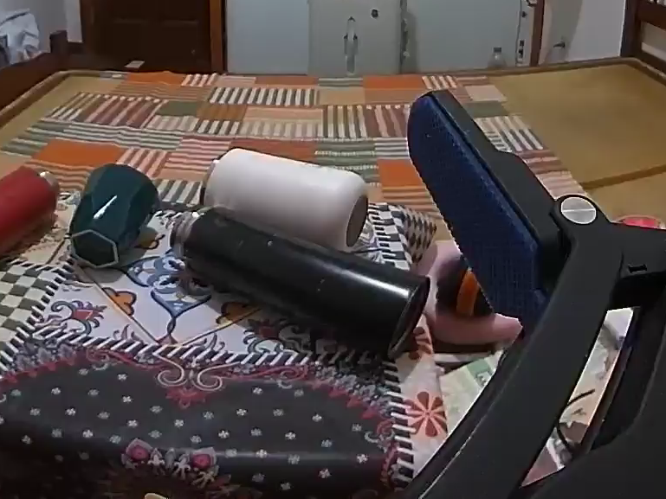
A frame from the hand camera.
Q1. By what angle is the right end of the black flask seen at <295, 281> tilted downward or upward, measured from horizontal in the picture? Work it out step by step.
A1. Ends: right <422, 323>; left <171, 226>
Result: downward by 21 deg

